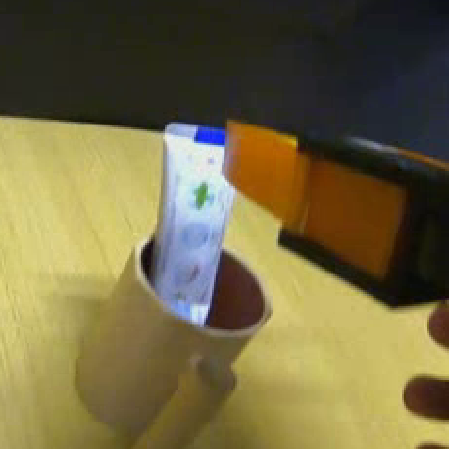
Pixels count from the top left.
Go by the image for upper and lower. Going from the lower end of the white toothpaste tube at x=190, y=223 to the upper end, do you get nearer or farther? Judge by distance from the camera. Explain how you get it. Ends: upper x=197, y=125; lower x=177, y=322
Axis, lower to upper (right, down, forward): x=0.12, y=-0.95, z=-0.28
Result: nearer
